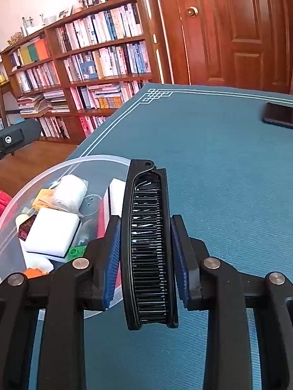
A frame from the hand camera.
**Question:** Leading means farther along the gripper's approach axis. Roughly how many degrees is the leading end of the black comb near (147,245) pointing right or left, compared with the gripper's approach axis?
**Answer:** Left by 2°.

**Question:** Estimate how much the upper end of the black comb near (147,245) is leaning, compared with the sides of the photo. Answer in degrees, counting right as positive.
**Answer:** -2

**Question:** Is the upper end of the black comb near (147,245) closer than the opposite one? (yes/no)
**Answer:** No.

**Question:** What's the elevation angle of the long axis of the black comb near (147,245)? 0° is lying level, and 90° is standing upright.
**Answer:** 10°.

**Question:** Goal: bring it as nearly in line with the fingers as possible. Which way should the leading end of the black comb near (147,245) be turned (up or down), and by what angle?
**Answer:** Turn it down by 35°.

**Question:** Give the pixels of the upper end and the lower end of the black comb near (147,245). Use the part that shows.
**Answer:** (144,159) and (150,329)

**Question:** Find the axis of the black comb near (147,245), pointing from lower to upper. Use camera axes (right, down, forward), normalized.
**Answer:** x=-0.03, y=-0.84, z=0.54

